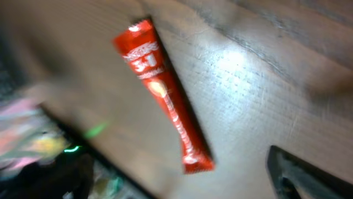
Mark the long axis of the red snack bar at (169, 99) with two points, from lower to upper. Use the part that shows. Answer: (207, 172) and (129, 26)
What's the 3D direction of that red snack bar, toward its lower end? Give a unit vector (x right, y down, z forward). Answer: [0.43, 0.83, 0.37]
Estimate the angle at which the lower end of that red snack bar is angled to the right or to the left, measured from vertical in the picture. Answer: 28 deg to the right
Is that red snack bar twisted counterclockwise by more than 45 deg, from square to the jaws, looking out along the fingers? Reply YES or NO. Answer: NO
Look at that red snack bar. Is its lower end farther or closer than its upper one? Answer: farther
